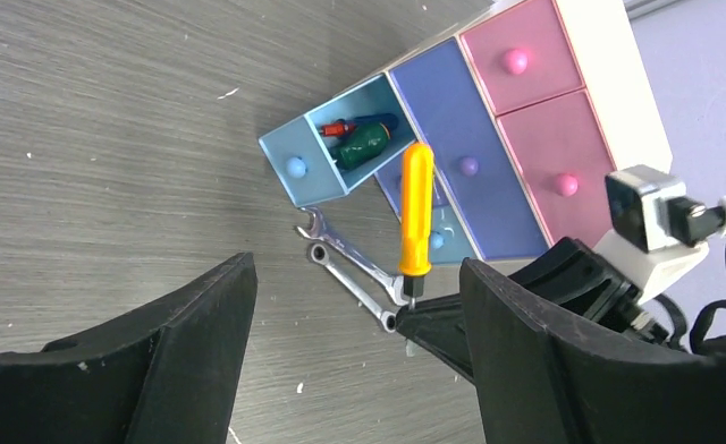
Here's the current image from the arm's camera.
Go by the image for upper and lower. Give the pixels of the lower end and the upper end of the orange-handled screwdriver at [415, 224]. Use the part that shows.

[413, 306] and [418, 143]

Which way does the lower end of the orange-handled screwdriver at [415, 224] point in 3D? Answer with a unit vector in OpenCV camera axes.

(0.01, 0.95, 0.31)

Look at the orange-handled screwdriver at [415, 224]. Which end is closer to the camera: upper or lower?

The upper end

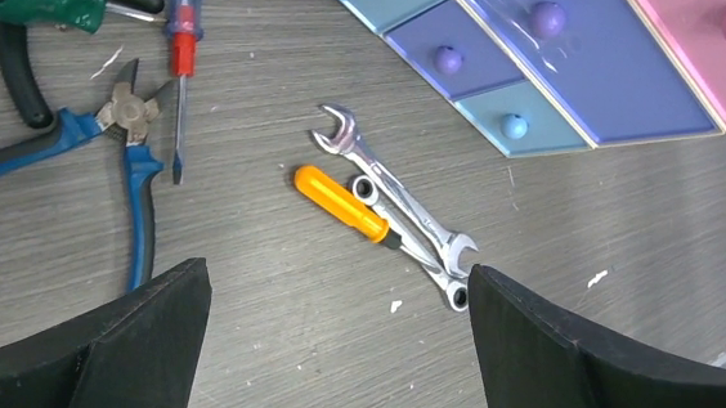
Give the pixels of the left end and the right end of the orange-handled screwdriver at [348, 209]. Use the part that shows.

[297, 171] and [400, 247]

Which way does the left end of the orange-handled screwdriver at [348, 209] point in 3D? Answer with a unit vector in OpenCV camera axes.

(-0.73, -0.55, -0.41)

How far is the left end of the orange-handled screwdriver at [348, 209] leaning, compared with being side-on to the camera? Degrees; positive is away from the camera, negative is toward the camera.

-23

